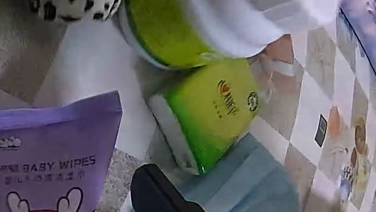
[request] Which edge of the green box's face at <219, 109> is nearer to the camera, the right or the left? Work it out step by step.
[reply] Normal (right, down, forward): x=0.63, y=0.00, z=-0.78
Result: Left.
